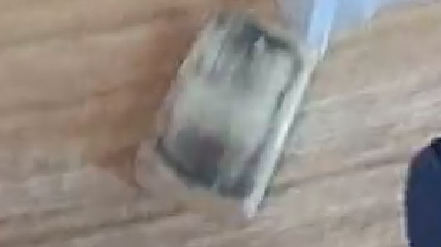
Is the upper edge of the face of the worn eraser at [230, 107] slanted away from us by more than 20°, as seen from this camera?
yes
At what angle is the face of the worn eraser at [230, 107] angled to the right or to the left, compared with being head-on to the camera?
1° right
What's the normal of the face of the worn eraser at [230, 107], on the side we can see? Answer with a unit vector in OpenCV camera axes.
x=0.01, y=-0.48, z=-0.88
